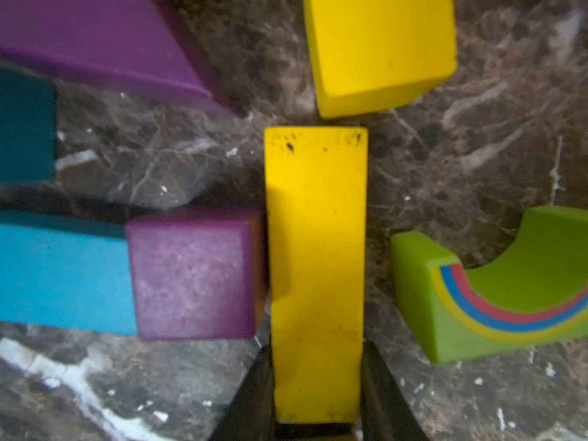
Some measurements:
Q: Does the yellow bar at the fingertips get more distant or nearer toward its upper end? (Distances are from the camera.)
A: Nearer.
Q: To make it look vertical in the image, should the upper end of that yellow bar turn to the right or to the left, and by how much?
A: Turn it 1° right.
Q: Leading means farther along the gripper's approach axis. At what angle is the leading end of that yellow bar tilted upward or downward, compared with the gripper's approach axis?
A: 74° up.
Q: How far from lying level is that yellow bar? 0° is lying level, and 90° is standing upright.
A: 0°.
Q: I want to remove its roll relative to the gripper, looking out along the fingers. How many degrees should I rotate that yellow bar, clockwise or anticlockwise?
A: Turn it 1° clockwise.
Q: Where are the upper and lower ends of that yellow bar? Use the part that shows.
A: (314, 125) and (318, 426)
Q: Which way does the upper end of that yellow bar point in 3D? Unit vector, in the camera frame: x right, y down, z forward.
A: x=-0.03, y=-0.98, z=-0.21
